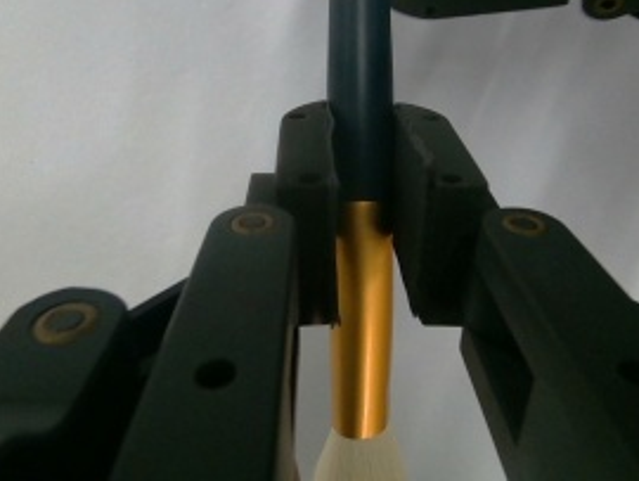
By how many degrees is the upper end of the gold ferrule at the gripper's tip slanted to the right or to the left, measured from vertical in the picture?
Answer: 0 degrees
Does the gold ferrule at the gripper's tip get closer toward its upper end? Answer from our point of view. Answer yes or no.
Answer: yes
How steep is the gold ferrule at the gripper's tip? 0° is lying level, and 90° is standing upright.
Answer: 2 degrees
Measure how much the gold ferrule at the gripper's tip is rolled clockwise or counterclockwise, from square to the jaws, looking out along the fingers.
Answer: 0 degrees
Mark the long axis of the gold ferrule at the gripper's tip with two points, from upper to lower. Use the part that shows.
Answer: (363, 202) and (362, 437)
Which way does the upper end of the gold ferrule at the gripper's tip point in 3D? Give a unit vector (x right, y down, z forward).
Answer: [-0.01, -0.97, -0.24]
